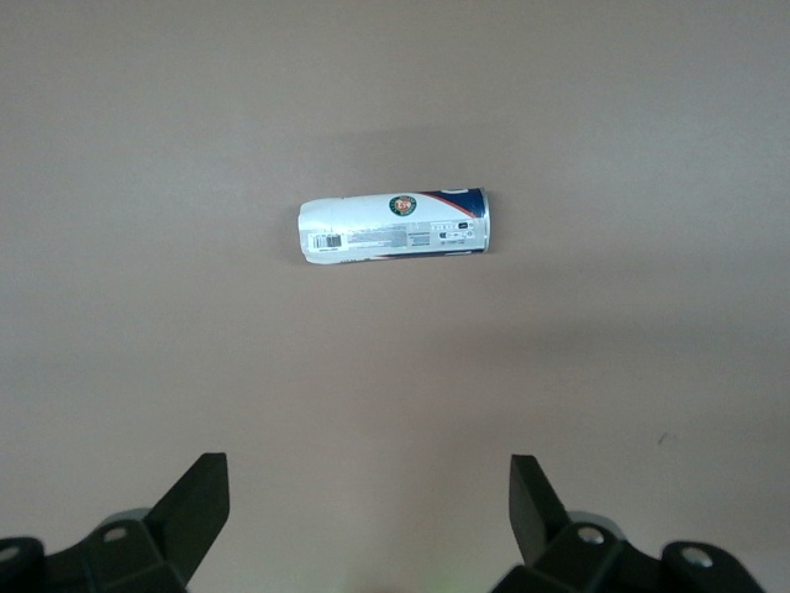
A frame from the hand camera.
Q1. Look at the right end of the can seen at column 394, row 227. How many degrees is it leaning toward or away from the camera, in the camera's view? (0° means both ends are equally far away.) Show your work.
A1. Ends: right column 489, row 219; left column 299, row 235
Axis, left to right (right, down, forward): x=1.00, y=-0.08, z=-0.04
Result: toward the camera by 2 deg

